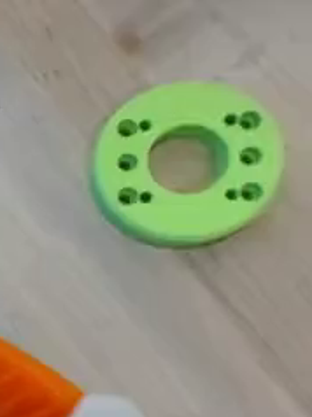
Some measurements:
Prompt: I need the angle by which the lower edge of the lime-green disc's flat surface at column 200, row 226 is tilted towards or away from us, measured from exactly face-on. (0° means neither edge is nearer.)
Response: towards us by 13°

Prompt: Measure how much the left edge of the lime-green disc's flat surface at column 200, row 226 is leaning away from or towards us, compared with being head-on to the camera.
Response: towards us by 18°

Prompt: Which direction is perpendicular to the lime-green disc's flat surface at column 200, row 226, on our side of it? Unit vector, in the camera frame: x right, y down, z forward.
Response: (0.25, -0.24, -0.94)

